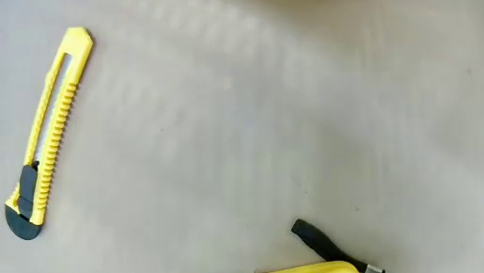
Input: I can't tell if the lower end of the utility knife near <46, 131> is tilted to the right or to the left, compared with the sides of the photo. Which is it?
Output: left
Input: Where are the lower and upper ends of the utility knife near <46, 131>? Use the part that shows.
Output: <23, 239> and <86, 28>
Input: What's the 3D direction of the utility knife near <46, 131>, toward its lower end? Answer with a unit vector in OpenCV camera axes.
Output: (-0.43, 0.90, 0.06)
